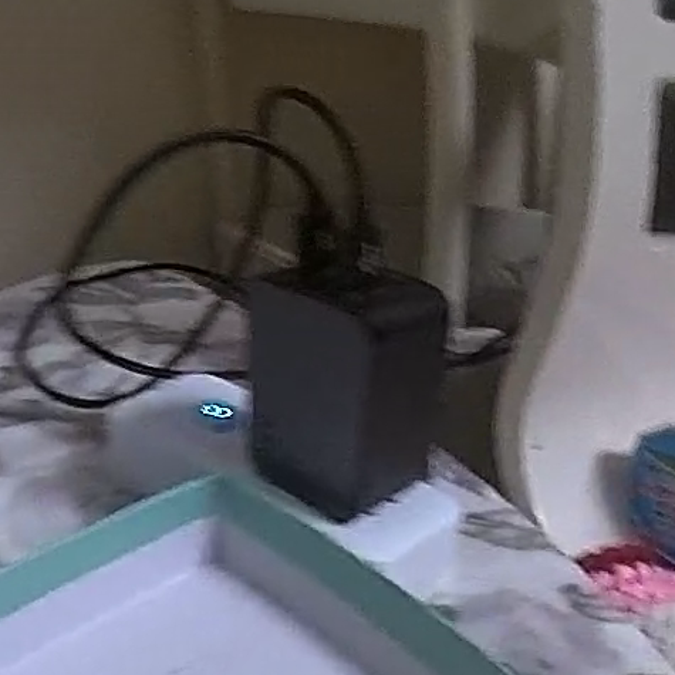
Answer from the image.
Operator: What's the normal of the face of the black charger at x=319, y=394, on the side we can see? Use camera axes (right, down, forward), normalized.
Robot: [-0.59, 0.29, -0.76]
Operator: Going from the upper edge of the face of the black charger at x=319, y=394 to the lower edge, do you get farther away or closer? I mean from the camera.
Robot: farther away
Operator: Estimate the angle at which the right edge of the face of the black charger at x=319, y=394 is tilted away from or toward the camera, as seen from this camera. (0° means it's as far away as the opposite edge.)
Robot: 40° toward
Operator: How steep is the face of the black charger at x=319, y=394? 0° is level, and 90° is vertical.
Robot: 89°
